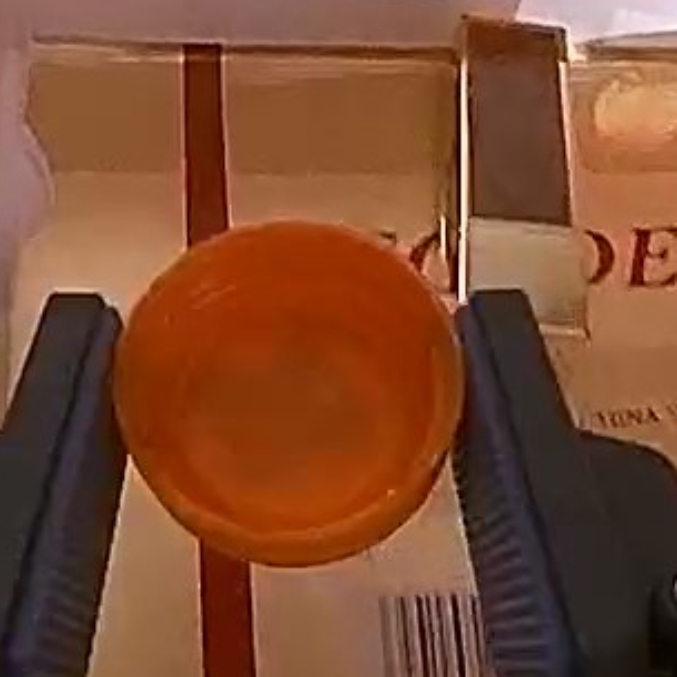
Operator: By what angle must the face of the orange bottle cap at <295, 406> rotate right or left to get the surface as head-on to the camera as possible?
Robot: Turn it 5° right.
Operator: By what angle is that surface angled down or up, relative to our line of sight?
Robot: 3° up.
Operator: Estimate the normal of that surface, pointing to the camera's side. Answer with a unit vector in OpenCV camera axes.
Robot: x=-0.06, y=-0.10, z=-0.99
